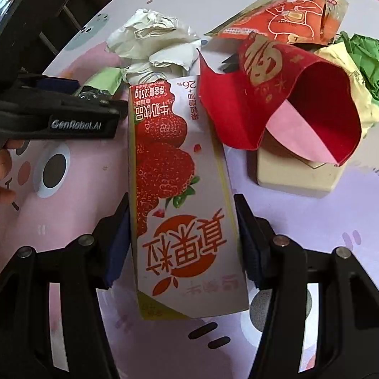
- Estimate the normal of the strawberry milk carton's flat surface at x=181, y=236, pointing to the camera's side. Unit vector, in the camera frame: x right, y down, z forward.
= [-0.06, -0.31, -0.95]
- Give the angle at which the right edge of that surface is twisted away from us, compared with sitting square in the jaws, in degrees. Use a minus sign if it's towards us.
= -5
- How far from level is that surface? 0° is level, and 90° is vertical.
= 13°
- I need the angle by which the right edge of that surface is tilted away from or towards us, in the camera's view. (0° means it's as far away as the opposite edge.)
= Towards by 5°
